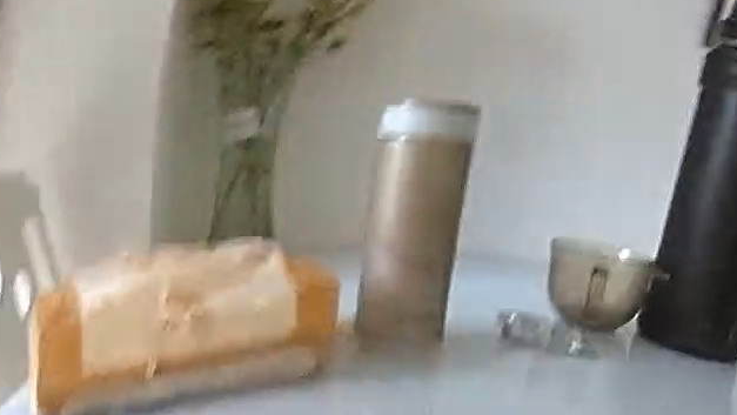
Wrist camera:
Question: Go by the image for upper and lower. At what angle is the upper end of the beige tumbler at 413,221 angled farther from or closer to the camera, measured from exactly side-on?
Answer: closer by 6°

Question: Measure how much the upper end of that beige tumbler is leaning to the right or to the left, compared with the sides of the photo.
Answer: right by 6°

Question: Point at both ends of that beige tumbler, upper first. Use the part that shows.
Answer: 427,100 and 403,345

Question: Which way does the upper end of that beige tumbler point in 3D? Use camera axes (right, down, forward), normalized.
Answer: [0.04, -1.00, -0.08]

